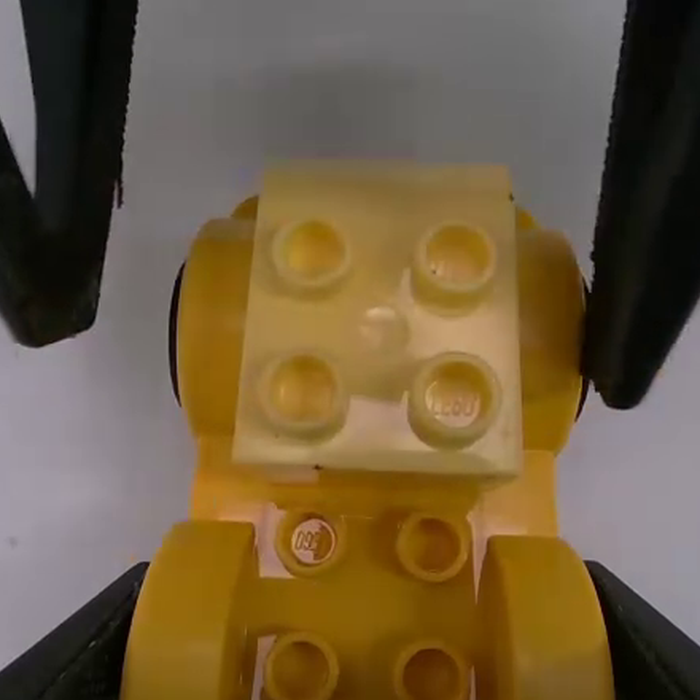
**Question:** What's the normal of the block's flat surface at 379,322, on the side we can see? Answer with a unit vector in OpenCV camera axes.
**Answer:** [-0.02, -0.30, -0.95]

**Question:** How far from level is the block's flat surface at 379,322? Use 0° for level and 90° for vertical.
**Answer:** 3 degrees.

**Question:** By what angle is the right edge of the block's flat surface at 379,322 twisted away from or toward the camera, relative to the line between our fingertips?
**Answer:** 1 degree toward.

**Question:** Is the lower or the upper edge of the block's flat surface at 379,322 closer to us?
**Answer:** Lower.

